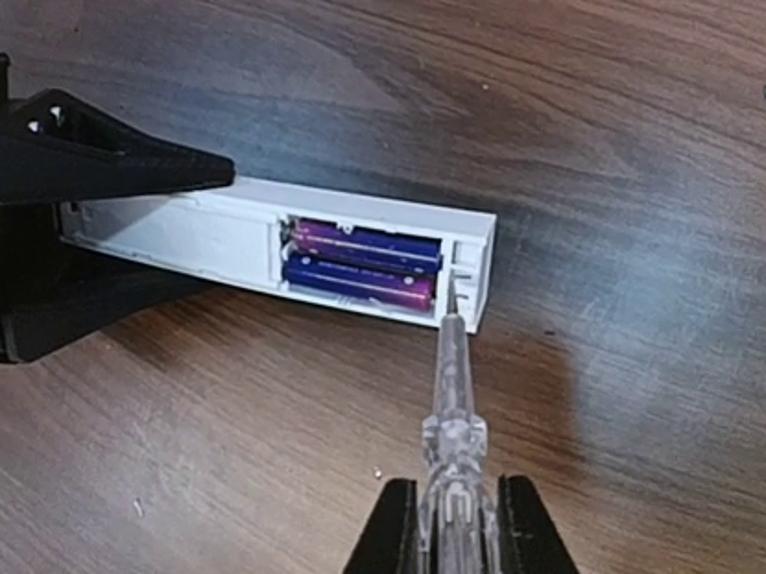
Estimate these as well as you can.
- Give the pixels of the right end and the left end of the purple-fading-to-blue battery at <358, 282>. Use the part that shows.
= <434, 297> and <283, 265>
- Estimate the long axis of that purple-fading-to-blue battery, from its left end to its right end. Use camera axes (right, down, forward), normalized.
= x=0.95, y=0.19, z=-0.23
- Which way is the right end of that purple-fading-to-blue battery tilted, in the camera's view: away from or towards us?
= towards
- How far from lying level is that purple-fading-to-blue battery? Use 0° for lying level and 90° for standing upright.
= 5 deg
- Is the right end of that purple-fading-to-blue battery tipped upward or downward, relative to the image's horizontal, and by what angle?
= down by 12 deg
